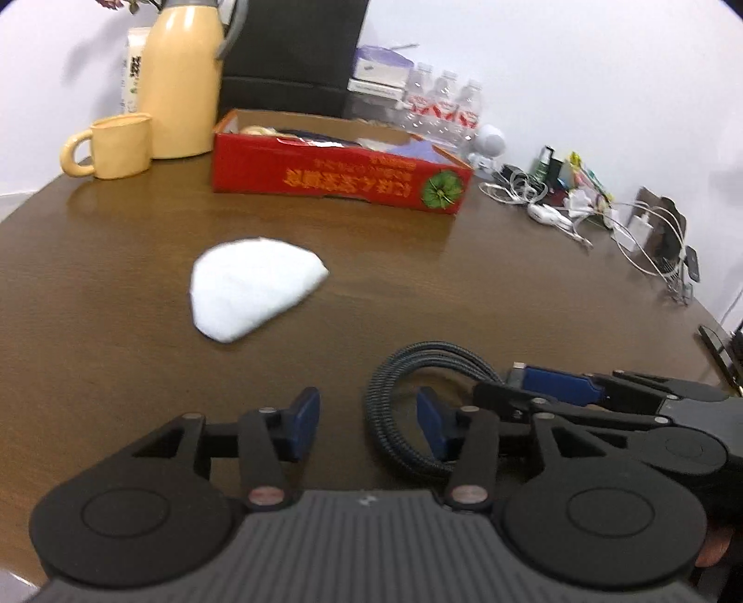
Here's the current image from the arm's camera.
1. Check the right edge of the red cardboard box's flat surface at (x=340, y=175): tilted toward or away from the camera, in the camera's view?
away
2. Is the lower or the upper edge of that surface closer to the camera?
upper
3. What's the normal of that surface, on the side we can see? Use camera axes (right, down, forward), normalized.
(0.24, 0.66, -0.71)
